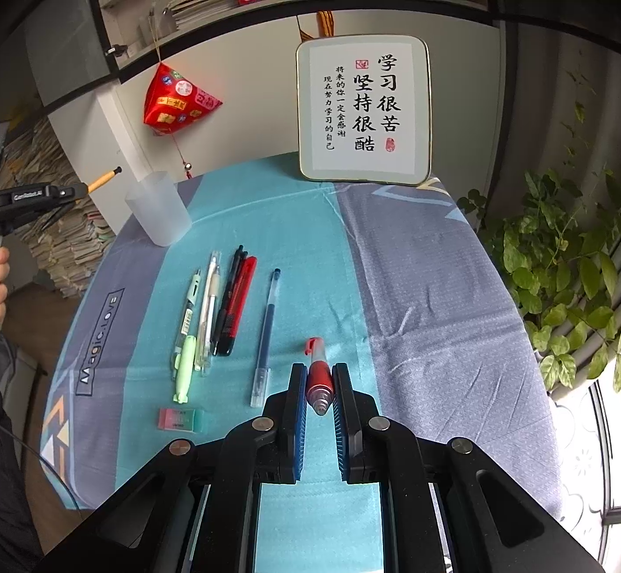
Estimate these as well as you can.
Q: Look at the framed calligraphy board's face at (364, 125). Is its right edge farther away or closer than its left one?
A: closer
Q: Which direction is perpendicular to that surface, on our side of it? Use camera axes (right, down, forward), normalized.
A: [-0.34, 0.43, -0.84]
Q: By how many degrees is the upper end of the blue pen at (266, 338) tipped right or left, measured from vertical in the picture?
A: right by 8°
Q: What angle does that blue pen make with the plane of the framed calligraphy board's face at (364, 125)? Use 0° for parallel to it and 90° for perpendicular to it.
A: 63°
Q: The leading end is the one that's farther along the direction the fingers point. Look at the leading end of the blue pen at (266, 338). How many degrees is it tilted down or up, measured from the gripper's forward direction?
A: up by 37°
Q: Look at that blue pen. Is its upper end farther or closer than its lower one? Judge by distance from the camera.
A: farther
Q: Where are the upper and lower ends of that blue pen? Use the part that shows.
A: (277, 268) and (257, 408)
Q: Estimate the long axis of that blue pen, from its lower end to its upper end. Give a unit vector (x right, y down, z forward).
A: [0.04, -0.75, 0.66]
